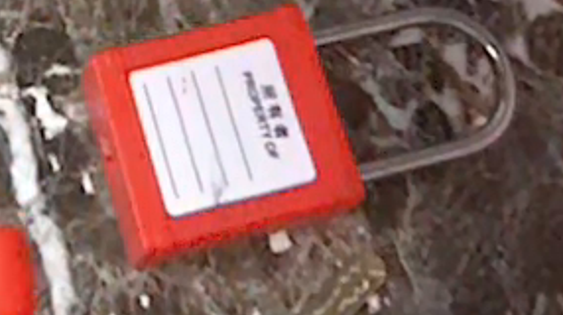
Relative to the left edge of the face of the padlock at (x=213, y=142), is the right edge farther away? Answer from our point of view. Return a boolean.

True

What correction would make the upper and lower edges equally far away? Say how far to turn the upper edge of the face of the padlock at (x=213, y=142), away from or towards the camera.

Turn it 12 degrees towards the camera.

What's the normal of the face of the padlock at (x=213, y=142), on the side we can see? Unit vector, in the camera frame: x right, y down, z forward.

(0.24, -0.20, -0.95)

